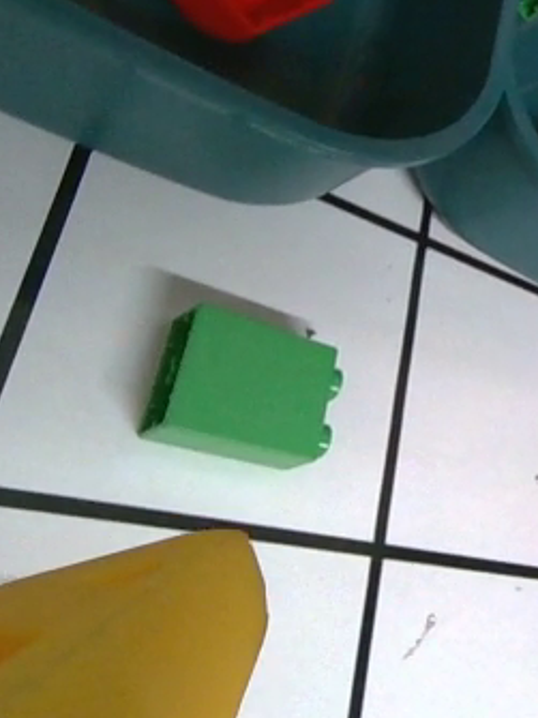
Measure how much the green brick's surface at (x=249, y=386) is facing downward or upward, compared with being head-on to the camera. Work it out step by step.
Normal (right, down, forward): [0.42, -0.21, -0.88]
Result: 11° upward
